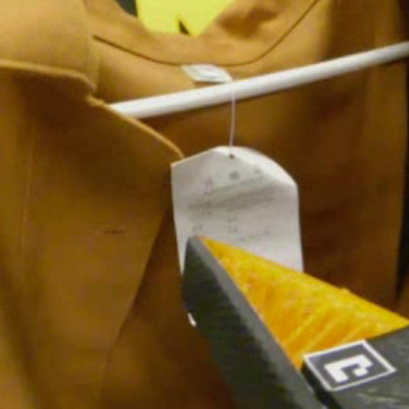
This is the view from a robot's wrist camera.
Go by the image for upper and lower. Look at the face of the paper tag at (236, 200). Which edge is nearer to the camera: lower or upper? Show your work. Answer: Normal (right, down, forward): [-0.01, 0.28, -0.96]
Result: the upper edge
